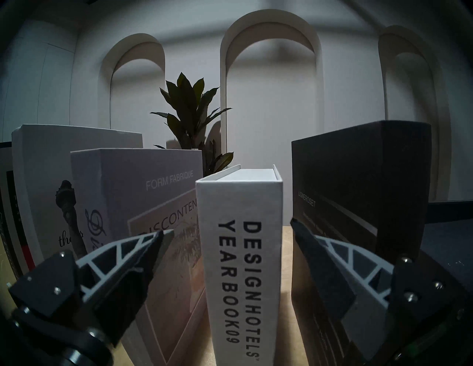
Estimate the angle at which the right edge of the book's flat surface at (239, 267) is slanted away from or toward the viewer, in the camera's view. 11° toward
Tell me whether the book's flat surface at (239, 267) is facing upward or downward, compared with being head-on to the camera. Down
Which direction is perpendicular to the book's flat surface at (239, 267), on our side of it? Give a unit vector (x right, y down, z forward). x=-0.17, y=0.17, z=-0.97
